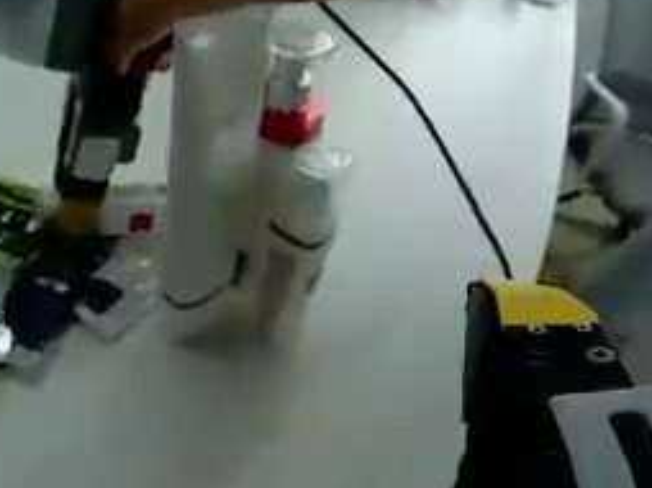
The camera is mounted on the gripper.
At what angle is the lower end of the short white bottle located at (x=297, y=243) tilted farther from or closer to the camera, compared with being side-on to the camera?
Farther by 40 degrees

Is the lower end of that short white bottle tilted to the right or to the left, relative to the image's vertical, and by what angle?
Left by 14 degrees

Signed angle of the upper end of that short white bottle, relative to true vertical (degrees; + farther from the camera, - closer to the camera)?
1

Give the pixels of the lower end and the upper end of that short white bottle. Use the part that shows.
(x=270, y=340) and (x=320, y=145)

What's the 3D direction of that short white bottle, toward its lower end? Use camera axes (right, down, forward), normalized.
(-0.20, 0.76, 0.61)

